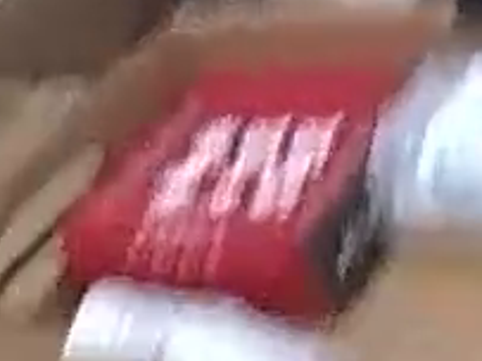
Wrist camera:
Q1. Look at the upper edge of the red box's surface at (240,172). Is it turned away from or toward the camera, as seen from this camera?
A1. Away.

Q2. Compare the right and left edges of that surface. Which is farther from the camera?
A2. Left.

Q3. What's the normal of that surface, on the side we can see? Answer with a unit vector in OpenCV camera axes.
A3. x=-0.29, y=-0.82, z=-0.50

